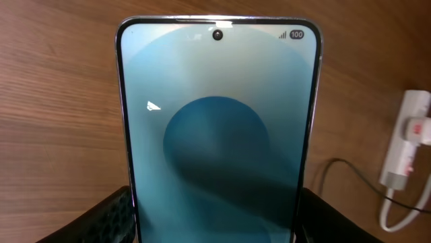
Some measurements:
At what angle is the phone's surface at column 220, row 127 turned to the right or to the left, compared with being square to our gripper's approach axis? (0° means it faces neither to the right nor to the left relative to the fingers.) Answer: to the left by 1 deg
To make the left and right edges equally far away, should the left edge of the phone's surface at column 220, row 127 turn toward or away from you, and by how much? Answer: 0 deg
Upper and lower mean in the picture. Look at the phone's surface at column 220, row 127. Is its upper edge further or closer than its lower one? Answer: closer
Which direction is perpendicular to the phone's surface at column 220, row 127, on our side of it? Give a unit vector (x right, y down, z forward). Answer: x=-0.02, y=0.27, z=-0.96
